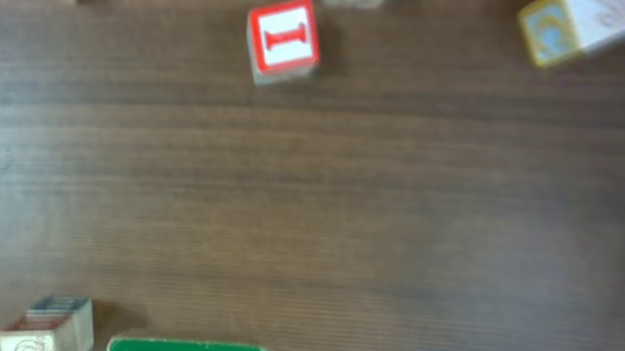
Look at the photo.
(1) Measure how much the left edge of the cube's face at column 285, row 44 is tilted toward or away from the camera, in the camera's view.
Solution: toward by 9°
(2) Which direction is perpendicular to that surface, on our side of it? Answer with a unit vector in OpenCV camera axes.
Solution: x=0.22, y=0.02, z=-0.98
